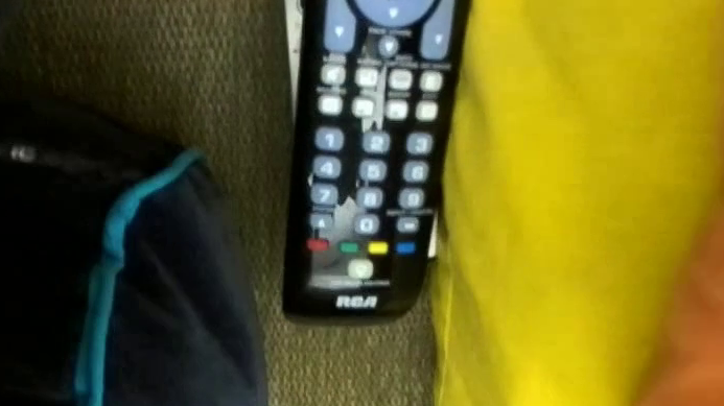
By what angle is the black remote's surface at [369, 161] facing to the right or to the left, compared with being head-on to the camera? Right by 4°
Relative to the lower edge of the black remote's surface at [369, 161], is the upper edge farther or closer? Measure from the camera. Closer
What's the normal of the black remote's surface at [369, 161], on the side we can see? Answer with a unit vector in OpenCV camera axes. x=0.06, y=0.30, z=-0.95
